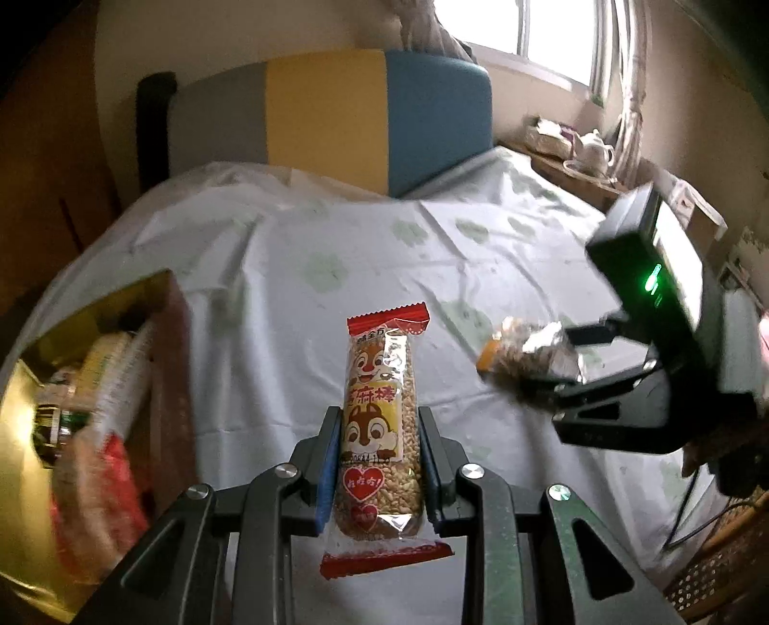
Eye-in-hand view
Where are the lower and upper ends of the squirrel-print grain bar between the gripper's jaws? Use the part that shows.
(379, 581) and (379, 301)
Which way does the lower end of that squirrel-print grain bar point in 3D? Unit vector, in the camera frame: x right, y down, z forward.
(0.01, 0.67, -0.74)
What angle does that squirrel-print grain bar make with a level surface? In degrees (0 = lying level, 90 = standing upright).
0°.
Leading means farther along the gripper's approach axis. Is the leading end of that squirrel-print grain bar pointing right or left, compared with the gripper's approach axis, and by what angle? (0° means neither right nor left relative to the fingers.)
0°.
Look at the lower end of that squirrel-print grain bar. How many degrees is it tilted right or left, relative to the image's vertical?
0°.
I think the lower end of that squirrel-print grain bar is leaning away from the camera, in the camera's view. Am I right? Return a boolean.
False
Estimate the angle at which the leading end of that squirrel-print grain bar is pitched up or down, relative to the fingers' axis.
31° up.
